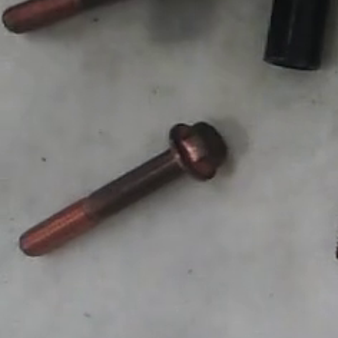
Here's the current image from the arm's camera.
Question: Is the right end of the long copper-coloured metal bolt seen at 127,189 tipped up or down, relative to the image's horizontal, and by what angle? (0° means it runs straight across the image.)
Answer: 31 deg up

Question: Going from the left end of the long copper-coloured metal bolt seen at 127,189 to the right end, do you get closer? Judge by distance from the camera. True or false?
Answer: true

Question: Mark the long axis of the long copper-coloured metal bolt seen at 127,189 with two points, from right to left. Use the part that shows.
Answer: 220,134 and 23,252

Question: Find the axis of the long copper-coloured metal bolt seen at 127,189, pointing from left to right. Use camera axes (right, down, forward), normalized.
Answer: x=0.73, y=-0.47, z=-0.50

